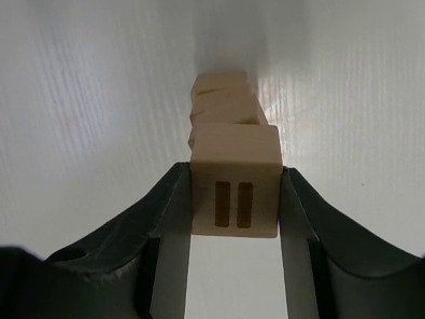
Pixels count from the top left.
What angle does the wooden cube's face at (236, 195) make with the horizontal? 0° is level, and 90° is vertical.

2°

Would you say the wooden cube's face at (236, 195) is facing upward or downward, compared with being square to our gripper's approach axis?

Up

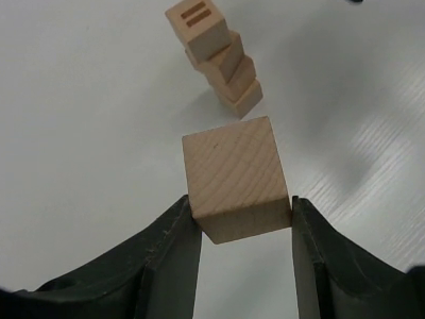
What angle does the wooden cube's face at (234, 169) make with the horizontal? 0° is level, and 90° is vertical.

12°

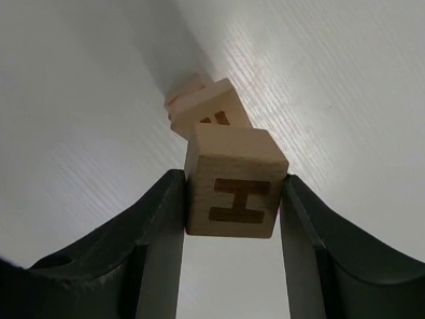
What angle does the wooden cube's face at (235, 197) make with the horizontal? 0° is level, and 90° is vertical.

9°

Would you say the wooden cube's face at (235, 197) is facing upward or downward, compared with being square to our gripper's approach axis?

Up

